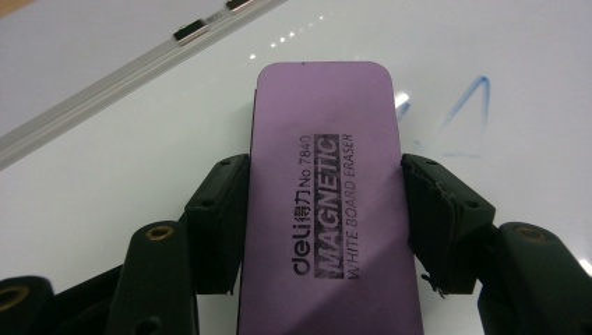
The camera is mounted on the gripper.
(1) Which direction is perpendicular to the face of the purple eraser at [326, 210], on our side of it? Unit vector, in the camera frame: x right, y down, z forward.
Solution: x=-0.02, y=-0.38, z=-0.92
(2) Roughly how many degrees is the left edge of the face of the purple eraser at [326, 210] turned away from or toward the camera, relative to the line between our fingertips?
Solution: away from the camera by 1°
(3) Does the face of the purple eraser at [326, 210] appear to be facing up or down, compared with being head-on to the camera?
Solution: up
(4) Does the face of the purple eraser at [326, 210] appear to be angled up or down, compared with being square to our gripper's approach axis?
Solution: up
